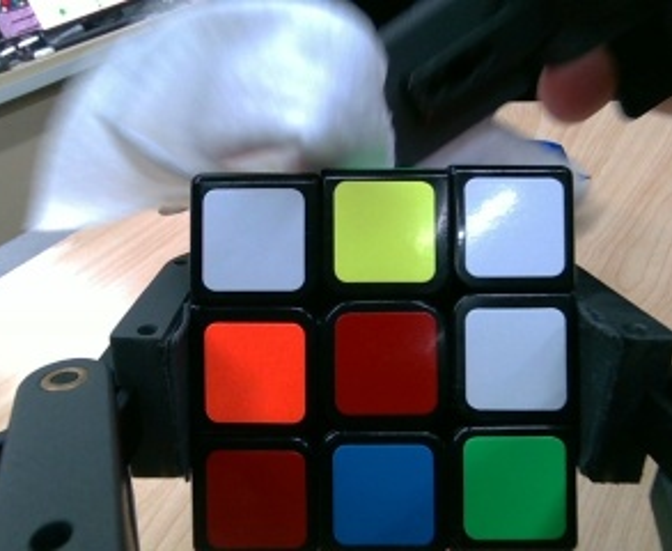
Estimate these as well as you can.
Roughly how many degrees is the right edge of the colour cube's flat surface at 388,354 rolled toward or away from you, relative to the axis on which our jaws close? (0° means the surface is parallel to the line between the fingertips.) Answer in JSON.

{"direction": "toward", "degrees": 2}

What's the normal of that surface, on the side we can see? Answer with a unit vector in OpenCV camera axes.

[0.00, -0.03, -1.00]

